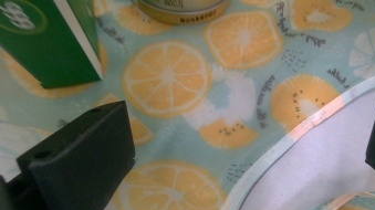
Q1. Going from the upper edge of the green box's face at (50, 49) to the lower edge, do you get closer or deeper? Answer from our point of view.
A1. deeper

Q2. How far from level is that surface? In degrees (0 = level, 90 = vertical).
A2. 85°

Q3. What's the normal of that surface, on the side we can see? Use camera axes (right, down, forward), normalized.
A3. (0.19, 0.83, -0.52)

